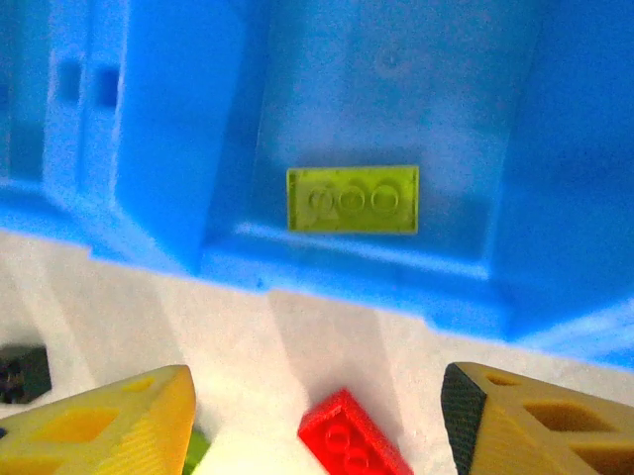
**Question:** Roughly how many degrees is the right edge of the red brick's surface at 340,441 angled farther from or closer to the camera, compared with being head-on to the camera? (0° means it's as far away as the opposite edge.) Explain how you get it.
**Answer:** Normal (right, down, forward): x=-0.07, y=0.09, z=-0.99
Result: closer to the camera by 2 deg

